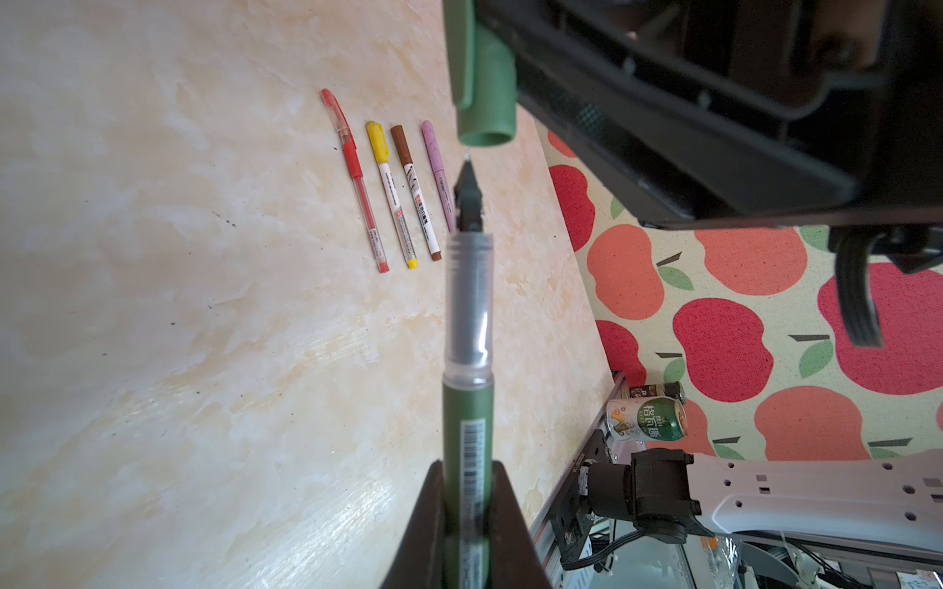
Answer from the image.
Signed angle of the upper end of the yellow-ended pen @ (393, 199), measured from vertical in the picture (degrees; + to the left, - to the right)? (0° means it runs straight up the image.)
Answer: 16
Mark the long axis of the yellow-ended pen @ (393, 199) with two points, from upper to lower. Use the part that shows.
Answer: (371, 120) and (412, 268)
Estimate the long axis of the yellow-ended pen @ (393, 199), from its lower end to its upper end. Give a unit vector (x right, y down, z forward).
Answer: [-0.29, -0.96, 0.00]
